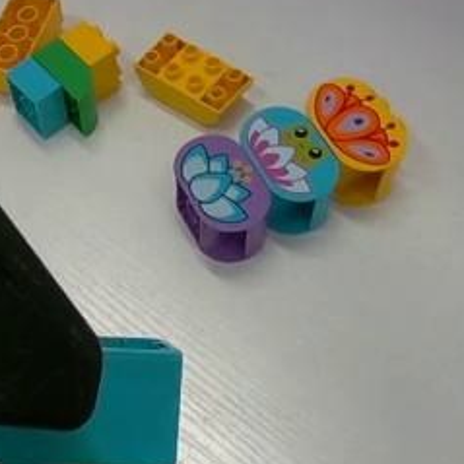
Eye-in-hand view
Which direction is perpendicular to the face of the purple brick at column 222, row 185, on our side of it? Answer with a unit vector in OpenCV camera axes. [0.02, -0.54, -0.84]
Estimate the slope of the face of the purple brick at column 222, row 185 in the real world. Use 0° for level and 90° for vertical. 1 degree
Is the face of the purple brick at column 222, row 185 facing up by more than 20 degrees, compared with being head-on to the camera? yep
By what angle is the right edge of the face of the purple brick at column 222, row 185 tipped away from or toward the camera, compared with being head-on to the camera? 0 degrees
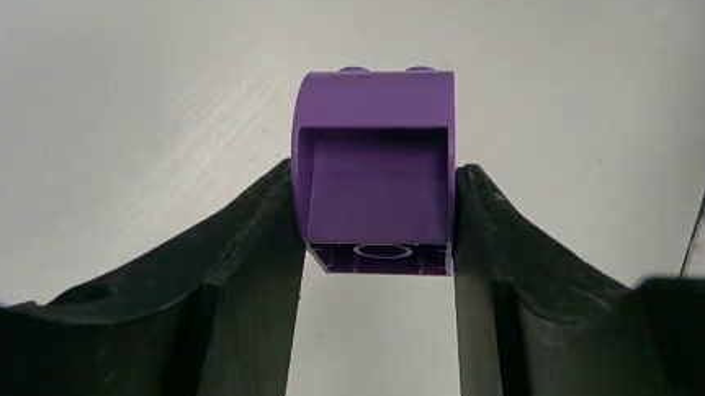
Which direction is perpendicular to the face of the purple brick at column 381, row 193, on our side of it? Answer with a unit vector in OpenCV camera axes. [-0.18, 0.03, -0.98]
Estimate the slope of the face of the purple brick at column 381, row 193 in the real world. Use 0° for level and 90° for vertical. 37 degrees
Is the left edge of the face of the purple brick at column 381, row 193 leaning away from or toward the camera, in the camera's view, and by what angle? away by 8 degrees
